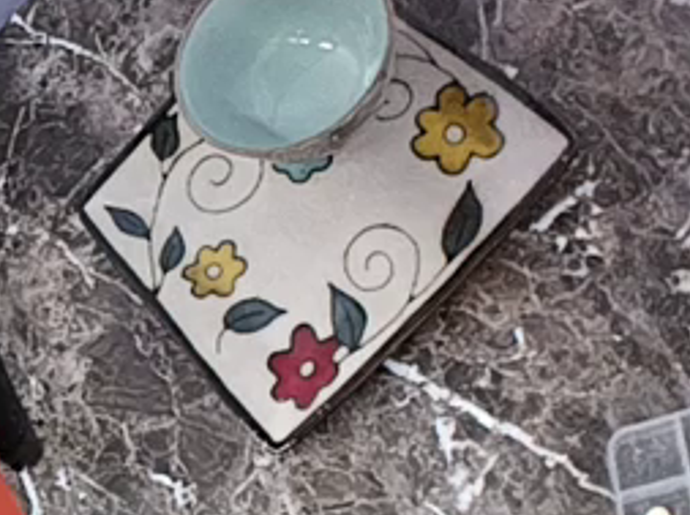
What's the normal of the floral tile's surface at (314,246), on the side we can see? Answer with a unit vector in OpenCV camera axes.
[-0.33, -0.44, -0.84]
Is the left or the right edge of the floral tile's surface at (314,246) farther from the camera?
left
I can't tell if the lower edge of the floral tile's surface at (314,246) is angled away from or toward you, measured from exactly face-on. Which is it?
toward
